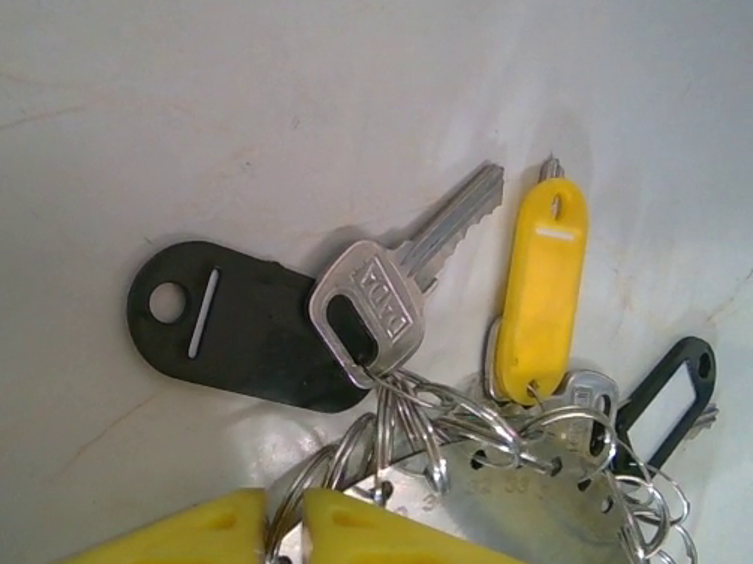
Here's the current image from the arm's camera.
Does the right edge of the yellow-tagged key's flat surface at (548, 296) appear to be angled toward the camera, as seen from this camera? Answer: Nope.
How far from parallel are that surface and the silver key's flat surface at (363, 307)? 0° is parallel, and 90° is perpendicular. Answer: 12°.
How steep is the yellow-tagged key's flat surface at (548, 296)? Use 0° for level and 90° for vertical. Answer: 4°.
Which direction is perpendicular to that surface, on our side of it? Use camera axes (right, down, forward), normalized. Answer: [0.55, 0.07, -0.83]
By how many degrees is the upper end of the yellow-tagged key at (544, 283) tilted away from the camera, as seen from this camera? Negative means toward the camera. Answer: 1
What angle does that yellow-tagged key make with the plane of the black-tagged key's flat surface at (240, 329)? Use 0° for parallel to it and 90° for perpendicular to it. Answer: 2°.
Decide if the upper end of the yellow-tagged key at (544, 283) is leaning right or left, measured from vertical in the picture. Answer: Right.
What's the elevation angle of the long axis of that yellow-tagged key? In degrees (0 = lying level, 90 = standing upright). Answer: 2°.
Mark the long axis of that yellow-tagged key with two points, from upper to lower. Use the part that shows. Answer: (563, 158) and (526, 405)
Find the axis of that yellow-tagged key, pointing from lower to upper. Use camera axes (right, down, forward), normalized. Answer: [0.13, -0.99, 0.00]
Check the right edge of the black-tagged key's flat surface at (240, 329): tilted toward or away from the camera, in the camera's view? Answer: Away from the camera.
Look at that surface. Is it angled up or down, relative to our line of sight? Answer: Down.
